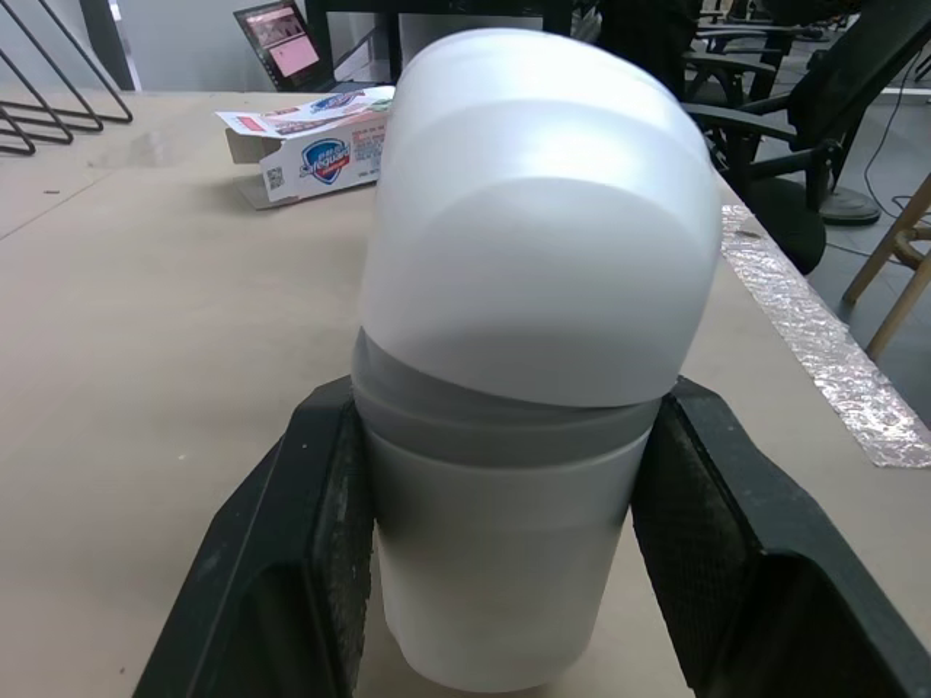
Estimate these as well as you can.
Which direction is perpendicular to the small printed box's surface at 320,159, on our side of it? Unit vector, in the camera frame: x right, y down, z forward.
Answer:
(0.66, 0.42, -0.63)
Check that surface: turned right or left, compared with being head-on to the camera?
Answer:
right
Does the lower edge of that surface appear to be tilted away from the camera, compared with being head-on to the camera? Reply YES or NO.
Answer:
YES
